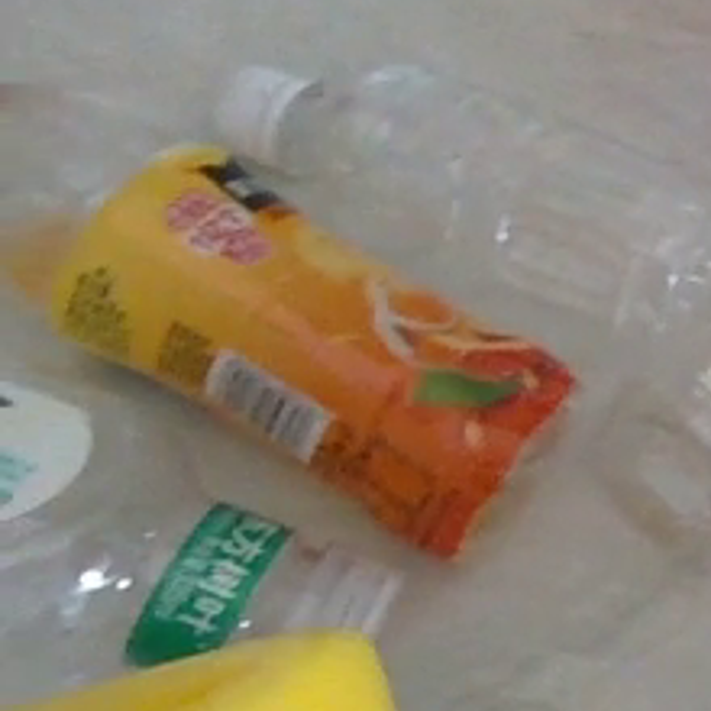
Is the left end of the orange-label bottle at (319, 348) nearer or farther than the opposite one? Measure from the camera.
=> Farther.
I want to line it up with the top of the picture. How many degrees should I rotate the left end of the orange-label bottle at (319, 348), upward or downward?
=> Turn it 31° down.
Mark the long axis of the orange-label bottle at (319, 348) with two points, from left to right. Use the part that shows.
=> (94, 213) and (518, 469)
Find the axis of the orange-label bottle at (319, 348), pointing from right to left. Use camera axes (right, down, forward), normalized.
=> (-0.80, -0.55, 0.24)
